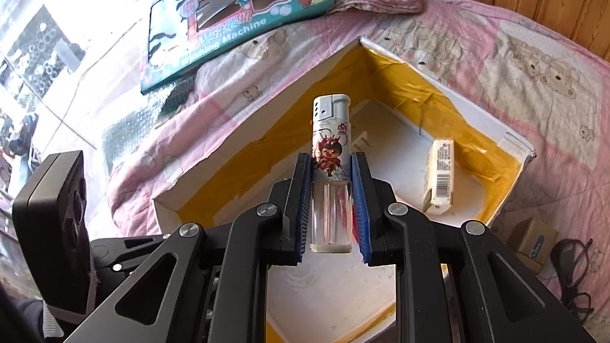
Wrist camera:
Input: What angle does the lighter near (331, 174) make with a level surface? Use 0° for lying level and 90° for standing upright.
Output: 6 deg.
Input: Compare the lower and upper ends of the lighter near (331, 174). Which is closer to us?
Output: Lower.
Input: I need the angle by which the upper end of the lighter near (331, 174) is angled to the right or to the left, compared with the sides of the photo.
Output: 0 deg.
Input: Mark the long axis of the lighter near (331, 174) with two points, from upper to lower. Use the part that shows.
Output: (331, 94) and (331, 252)
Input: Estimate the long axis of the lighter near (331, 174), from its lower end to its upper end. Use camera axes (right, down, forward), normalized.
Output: (0.04, -0.96, 0.26)
